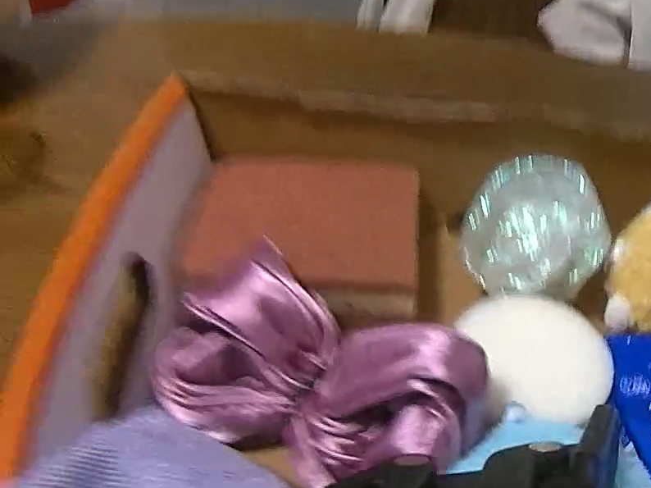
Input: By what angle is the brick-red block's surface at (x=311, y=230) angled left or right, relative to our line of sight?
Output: 4° left
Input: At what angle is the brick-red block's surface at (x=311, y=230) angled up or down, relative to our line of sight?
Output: 45° up
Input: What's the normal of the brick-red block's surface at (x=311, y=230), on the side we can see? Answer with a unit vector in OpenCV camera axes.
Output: [-0.04, -0.69, -0.72]
